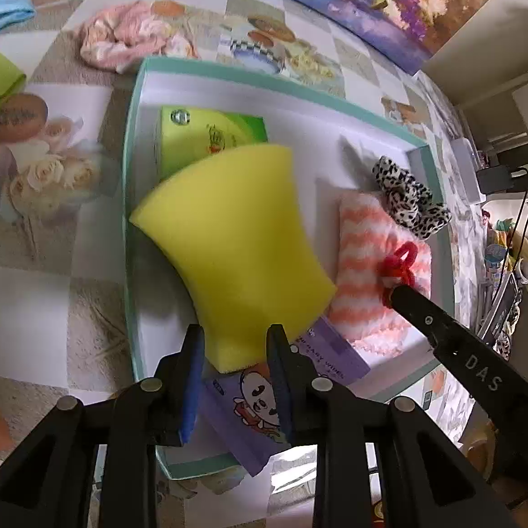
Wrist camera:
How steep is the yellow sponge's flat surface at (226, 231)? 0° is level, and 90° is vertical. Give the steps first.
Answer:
Normal (right, down, forward): x=0.36, y=0.11, z=-0.92
Up: x=0.47, y=-0.08, z=-0.88
Result: 13 degrees
